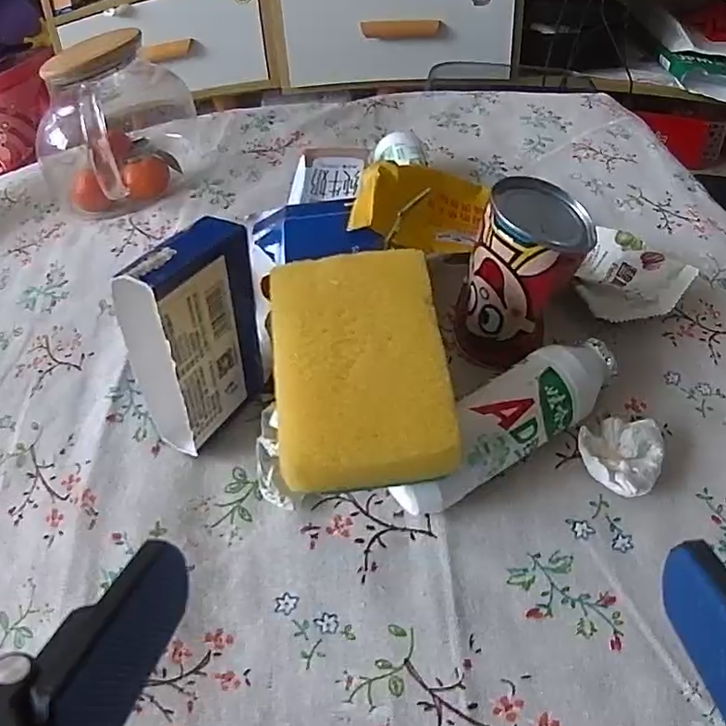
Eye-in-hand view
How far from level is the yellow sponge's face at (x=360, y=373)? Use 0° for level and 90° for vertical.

13°

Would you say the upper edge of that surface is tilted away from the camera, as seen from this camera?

yep

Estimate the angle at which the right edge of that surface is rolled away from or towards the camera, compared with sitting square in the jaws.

away from the camera by 4°

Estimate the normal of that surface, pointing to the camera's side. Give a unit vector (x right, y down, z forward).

x=-0.01, y=-0.49, z=-0.87

